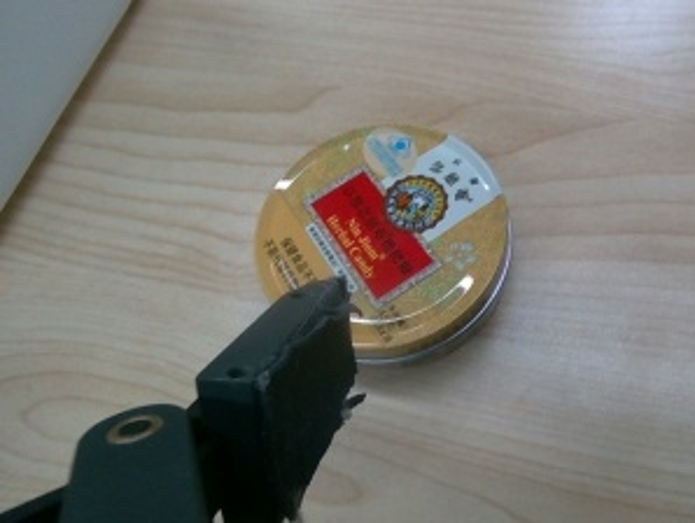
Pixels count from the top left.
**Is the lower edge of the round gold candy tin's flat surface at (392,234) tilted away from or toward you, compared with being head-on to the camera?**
Toward

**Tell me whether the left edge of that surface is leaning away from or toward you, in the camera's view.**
Away

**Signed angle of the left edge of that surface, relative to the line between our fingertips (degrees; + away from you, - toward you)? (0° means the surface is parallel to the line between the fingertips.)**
3

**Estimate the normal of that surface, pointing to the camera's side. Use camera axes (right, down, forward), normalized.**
x=-0.29, y=-0.41, z=-0.86

